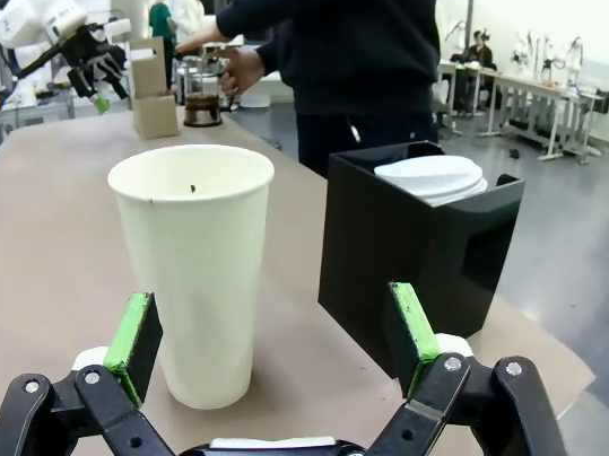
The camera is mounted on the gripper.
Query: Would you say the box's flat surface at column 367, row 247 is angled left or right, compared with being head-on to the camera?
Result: Left.
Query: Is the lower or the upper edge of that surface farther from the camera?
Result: Lower.
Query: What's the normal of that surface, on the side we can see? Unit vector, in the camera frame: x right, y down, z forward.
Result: [-0.85, 0.22, -0.47]
